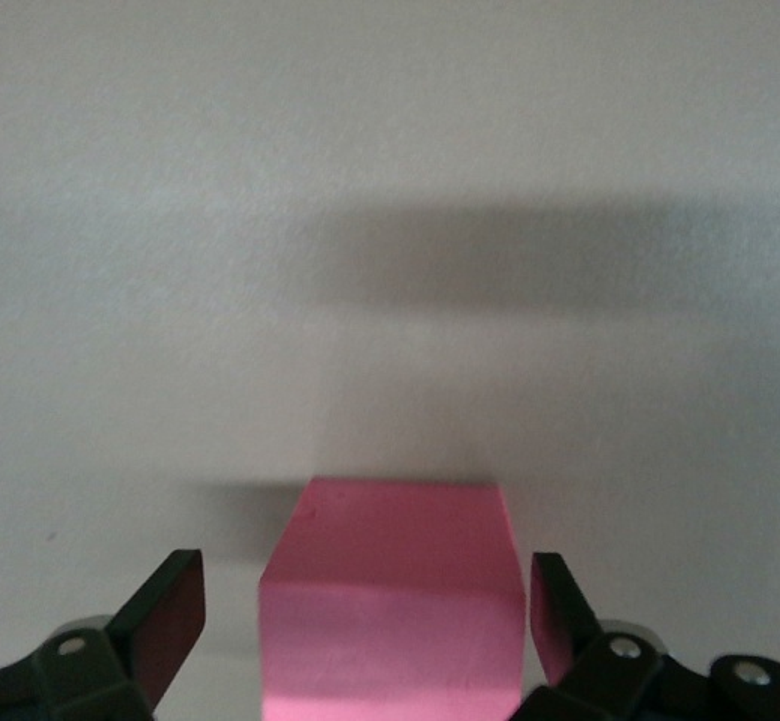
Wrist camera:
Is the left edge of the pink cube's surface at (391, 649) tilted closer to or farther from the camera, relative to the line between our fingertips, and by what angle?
farther by 2 degrees

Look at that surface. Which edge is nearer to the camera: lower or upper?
upper

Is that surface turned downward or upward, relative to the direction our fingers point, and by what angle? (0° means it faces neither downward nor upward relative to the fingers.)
down by 4 degrees

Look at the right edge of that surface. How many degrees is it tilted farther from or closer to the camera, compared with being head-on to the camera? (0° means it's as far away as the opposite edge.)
closer by 4 degrees

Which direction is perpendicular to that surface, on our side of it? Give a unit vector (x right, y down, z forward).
(-0.06, 0.15, -0.99)

